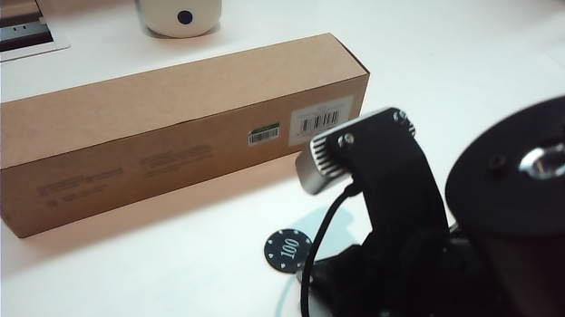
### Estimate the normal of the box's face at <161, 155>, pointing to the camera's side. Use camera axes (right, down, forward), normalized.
(0.44, 0.65, -0.62)

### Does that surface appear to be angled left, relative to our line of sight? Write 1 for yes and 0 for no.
0

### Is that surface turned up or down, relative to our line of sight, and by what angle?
down by 42°

